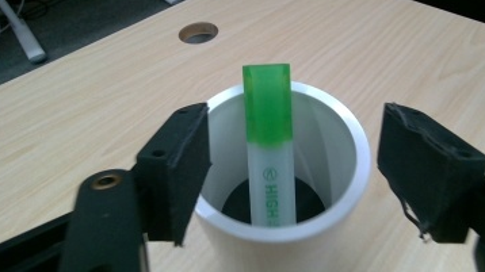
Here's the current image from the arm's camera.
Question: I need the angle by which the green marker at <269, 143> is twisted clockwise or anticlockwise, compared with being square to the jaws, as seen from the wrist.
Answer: 3° anticlockwise.

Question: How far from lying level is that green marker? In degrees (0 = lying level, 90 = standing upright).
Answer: 54°.

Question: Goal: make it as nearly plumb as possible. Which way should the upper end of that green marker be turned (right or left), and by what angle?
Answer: Turn it 2° right.

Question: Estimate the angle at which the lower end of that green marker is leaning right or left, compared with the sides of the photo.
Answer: 4° right.

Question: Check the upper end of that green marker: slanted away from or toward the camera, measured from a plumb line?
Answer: Away.

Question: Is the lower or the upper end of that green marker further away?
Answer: Lower.

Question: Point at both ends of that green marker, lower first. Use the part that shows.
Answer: <274, 225> and <264, 64>

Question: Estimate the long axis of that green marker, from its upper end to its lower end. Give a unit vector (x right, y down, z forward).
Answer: (0.08, 0.96, 0.27)

